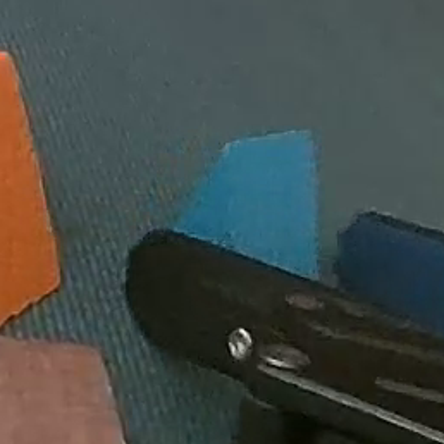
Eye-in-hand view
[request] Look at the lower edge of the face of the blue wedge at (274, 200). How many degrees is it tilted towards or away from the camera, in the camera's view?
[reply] towards by 2 deg
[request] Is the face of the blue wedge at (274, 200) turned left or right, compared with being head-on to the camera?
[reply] right
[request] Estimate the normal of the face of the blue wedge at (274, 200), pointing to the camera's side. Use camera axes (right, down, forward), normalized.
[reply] [0.64, -0.01, -0.76]
